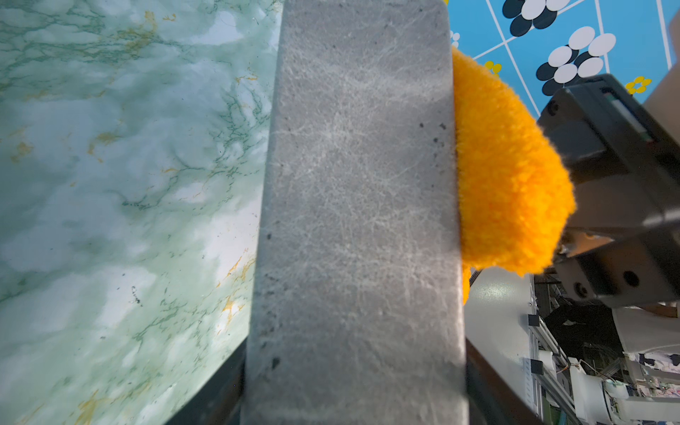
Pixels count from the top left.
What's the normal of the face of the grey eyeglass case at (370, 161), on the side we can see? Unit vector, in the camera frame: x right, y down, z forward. x=-0.01, y=-0.15, z=-0.99
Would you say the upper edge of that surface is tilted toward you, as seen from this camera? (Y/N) N
